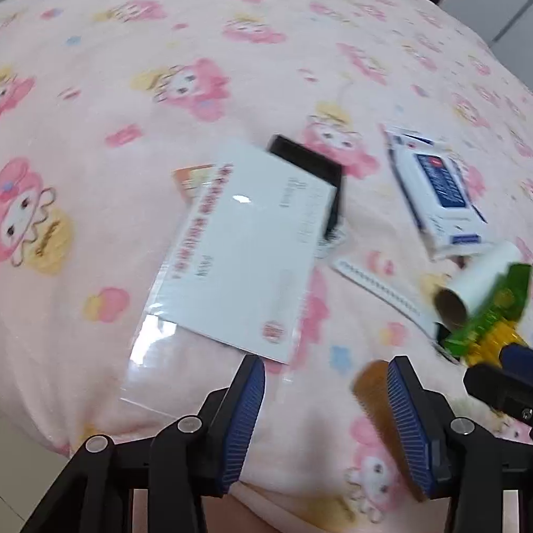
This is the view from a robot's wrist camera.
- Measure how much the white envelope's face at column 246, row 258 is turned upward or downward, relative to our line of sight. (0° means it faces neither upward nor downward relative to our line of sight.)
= 21 degrees up
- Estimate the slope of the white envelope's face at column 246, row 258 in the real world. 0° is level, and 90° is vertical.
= 4 degrees
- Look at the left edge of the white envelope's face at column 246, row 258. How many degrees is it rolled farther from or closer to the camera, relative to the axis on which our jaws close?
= 24 degrees closer
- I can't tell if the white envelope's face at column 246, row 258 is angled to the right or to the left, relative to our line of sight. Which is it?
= right
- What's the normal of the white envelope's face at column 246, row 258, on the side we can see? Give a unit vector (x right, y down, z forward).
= (0.27, -0.32, -0.91)
